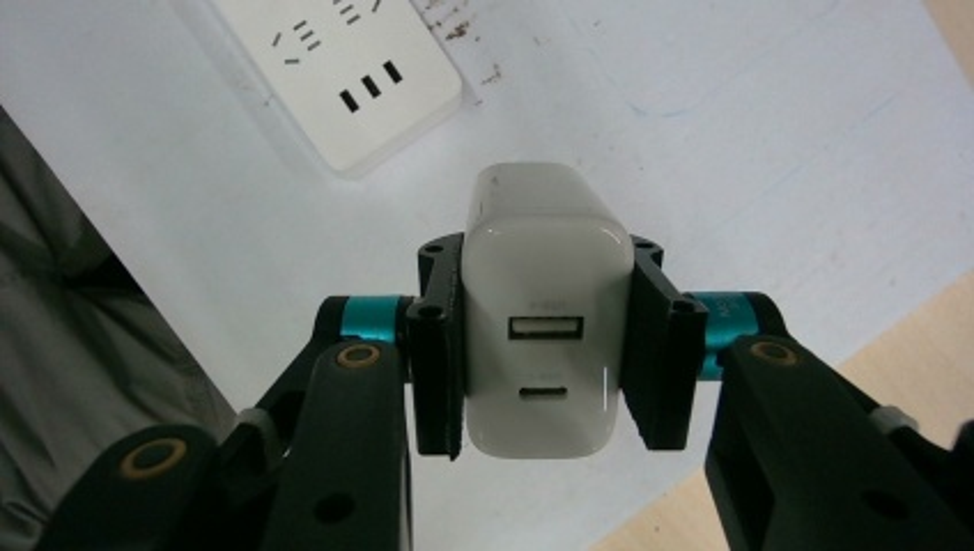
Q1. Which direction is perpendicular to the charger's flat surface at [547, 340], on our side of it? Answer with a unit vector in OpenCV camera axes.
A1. x=0.01, y=0.29, z=-0.96

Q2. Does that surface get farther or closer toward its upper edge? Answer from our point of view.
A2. closer

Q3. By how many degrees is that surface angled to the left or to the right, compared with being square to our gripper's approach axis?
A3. 0°

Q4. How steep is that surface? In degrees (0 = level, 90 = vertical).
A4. 15°

